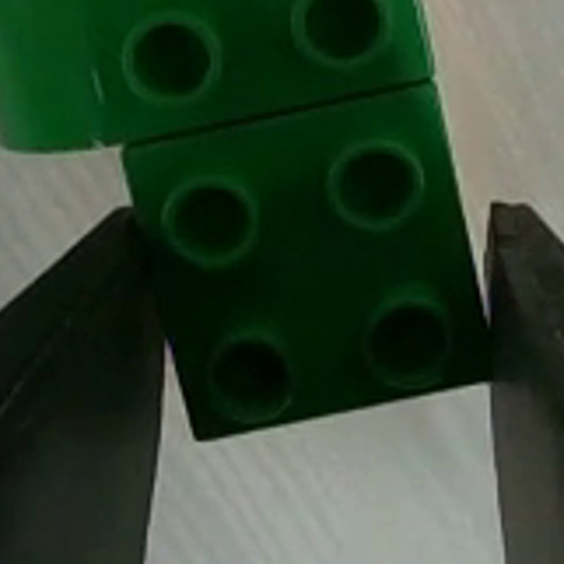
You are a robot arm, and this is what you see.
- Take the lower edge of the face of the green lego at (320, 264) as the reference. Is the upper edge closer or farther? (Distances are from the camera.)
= closer
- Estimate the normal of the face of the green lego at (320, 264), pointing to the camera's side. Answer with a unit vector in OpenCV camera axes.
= (-0.03, 0.34, -0.94)
